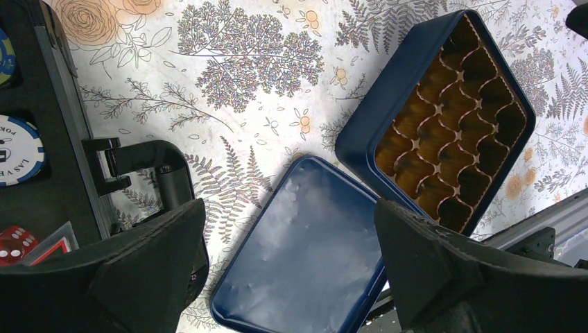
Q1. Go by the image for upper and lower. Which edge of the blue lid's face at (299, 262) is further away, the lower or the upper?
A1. lower

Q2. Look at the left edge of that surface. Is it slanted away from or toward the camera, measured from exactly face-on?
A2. toward

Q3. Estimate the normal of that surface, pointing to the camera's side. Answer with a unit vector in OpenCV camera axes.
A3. [0.41, 0.17, -0.90]

